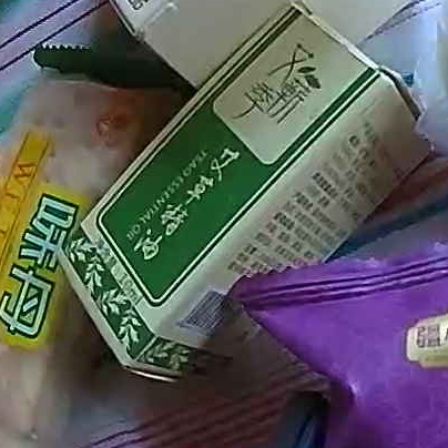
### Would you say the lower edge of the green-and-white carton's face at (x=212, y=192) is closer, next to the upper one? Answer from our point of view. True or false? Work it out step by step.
Normal (right, down, forward): x=-0.47, y=-0.25, z=-0.85
Result: true

